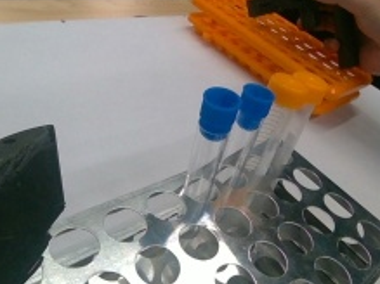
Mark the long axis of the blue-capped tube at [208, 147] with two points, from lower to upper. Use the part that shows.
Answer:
[193, 208] and [224, 88]
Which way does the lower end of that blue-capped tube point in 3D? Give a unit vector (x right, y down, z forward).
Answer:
[-0.13, 0.65, 0.75]
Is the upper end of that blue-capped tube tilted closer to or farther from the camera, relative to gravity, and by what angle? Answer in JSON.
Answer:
{"direction": "closer", "degrees": 12}
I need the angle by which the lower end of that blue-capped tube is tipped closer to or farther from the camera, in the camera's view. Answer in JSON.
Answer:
{"direction": "farther", "degrees": 51}
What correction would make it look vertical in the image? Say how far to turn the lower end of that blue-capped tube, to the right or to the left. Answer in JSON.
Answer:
{"turn": "right", "degrees": 14}
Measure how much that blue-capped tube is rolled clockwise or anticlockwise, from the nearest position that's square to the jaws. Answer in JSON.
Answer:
{"direction": "clockwise", "degrees": 10}
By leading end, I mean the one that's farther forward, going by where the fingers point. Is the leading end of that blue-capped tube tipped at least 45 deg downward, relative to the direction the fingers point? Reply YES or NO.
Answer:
YES
